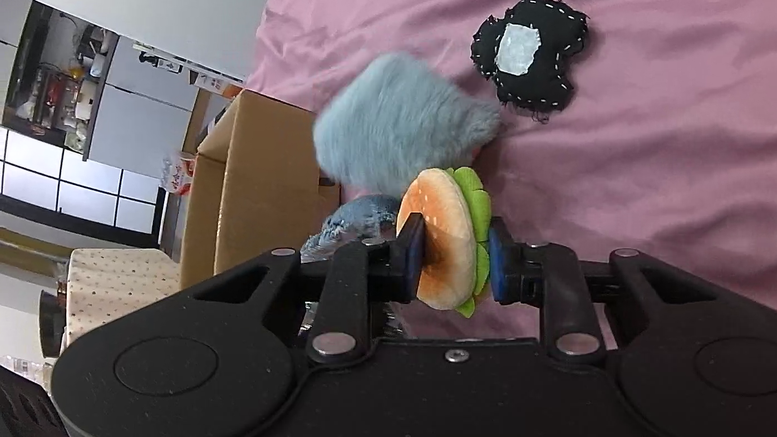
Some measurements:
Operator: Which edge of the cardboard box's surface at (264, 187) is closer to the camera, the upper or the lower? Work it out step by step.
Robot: Normal (right, down, forward): x=0.56, y=-0.25, z=-0.79
Result: lower
